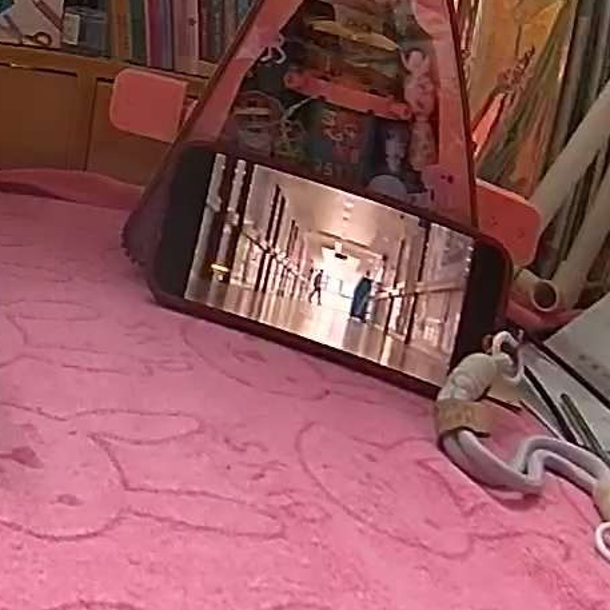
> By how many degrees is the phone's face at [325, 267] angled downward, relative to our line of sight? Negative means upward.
-12
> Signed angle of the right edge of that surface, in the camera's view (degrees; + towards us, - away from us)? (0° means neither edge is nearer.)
-7
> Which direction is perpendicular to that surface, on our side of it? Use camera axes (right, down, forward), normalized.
x=0.10, y=-0.17, z=-0.98
